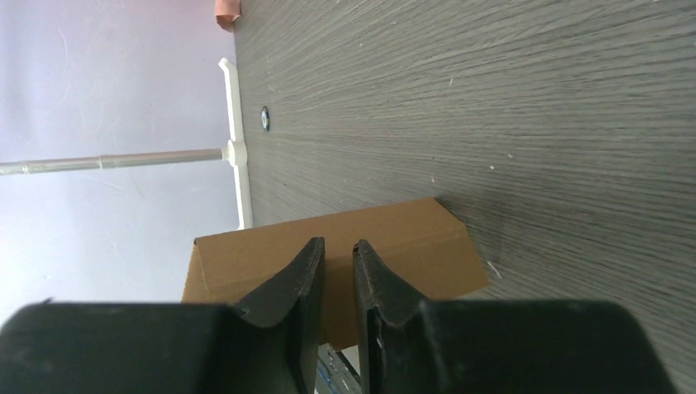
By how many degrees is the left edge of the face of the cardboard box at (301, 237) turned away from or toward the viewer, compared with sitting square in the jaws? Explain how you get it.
Normal (right, down, forward): x=0.05, y=-0.90, z=-0.44
Line between the fingertips: x=1.00, y=0.00, z=0.02
Result: 2 degrees toward the viewer
